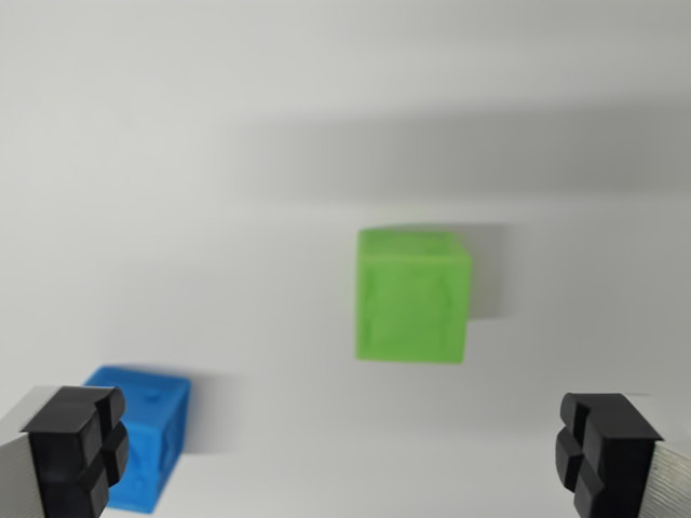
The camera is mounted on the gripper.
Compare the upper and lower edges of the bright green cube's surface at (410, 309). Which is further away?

lower

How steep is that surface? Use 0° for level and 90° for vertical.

6 degrees

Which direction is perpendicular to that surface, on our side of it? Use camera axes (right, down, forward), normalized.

[-0.03, 0.36, -0.93]

